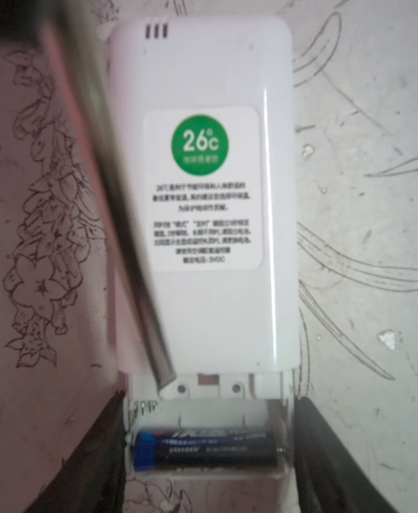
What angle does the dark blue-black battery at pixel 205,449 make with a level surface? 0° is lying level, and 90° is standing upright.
2 deg

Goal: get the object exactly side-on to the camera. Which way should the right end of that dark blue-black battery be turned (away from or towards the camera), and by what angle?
0 deg

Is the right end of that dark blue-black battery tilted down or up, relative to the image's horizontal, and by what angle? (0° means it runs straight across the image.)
0 deg

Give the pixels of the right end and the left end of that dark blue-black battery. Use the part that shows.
277,449 and 132,449

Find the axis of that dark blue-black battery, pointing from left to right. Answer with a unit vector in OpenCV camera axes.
(1.00, 0.00, 0.00)

